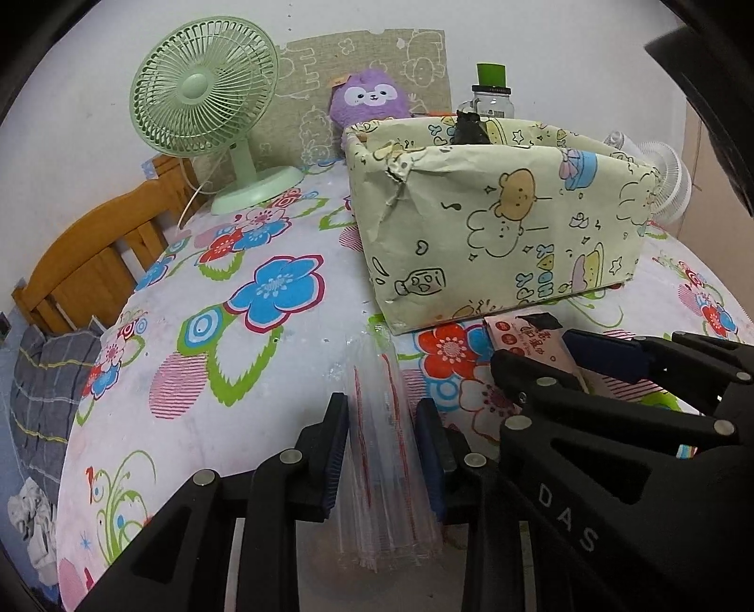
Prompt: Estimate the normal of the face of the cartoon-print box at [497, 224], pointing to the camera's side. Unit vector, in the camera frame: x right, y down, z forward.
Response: (0.19, 0.65, -0.73)

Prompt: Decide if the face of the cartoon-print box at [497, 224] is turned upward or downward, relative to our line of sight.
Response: Downward.

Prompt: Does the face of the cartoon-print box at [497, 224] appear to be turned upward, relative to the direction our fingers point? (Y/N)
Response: N

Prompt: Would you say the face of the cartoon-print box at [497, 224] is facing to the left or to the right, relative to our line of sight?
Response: To the right.

